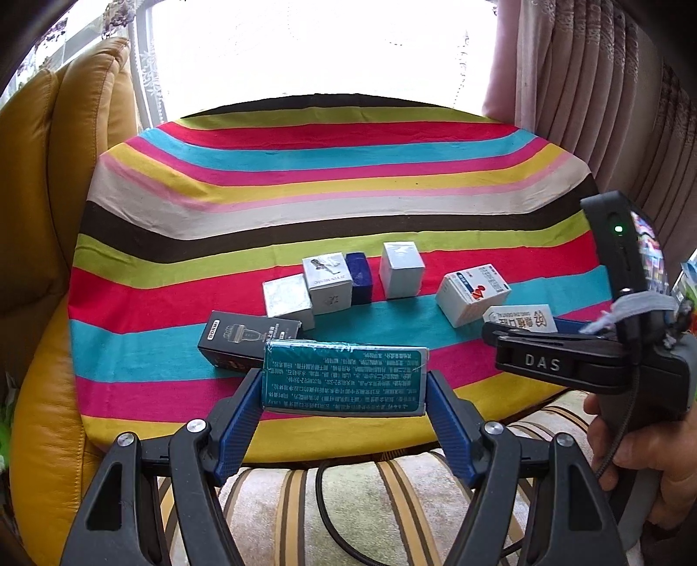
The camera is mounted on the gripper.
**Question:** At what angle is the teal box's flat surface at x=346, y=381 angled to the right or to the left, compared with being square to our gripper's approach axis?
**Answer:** 3° right

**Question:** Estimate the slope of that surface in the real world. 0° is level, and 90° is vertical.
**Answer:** 26°

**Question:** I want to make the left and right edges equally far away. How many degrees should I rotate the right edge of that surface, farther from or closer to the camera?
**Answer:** turn it 4° closer to the camera

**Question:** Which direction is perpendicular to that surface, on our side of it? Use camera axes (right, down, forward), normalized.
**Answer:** [0.08, -0.27, -0.96]

